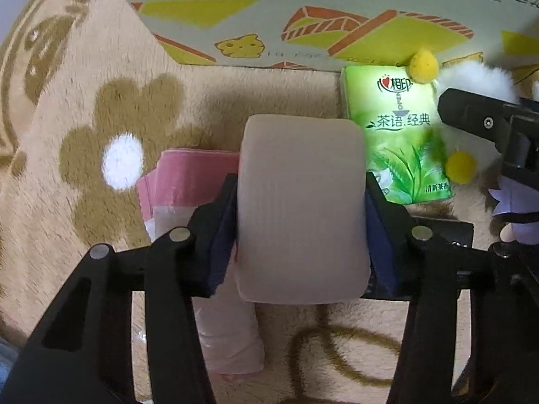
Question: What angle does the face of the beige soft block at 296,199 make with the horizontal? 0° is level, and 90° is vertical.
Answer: 5 degrees.

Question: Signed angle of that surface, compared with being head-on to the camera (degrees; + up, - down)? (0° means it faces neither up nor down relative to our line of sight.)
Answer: 4

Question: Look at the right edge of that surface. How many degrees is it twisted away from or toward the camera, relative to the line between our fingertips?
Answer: 6 degrees away.

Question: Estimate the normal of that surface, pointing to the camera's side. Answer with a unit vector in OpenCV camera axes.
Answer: [0.01, -0.07, -1.00]

